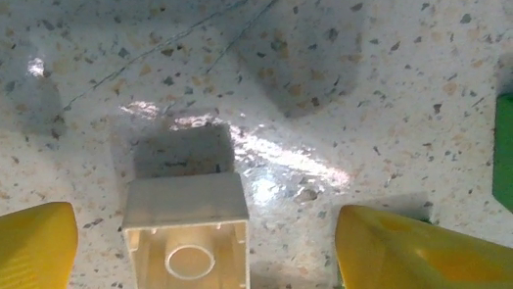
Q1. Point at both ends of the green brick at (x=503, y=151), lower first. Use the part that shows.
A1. (x=502, y=209) and (x=504, y=94)

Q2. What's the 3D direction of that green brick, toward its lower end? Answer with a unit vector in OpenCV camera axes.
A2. x=0.19, y=0.84, z=0.50

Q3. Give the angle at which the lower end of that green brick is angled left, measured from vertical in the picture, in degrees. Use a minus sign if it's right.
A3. 1

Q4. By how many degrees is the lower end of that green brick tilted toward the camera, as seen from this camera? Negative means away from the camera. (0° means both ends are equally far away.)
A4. -33

